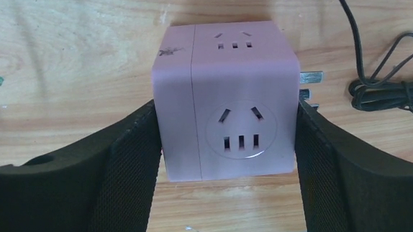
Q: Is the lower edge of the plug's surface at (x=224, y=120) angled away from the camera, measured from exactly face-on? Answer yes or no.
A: yes
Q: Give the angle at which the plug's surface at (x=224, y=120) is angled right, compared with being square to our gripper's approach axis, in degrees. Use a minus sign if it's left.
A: 5
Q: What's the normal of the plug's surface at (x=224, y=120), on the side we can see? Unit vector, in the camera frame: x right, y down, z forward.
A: [-0.03, 0.54, -0.84]
